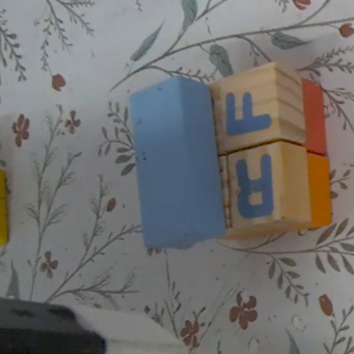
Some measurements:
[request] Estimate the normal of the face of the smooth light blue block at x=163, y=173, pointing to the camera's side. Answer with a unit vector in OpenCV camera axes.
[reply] [-0.80, -0.10, -0.59]
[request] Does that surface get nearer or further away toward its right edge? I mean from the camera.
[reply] Nearer.
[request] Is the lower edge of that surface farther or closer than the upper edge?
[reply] Closer.
